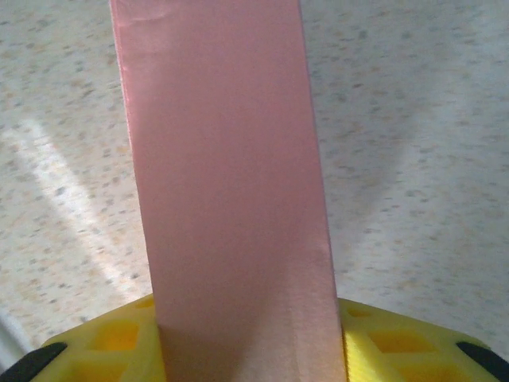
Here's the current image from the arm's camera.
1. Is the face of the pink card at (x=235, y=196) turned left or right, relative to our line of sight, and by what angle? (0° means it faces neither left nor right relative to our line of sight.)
5 degrees left
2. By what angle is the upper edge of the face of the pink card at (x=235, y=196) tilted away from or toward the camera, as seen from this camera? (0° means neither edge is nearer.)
3 degrees toward
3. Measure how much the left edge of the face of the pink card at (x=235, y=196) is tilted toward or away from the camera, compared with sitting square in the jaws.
1 degree away
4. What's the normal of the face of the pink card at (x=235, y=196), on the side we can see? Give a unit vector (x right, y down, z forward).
(-0.03, 0.03, -1.00)
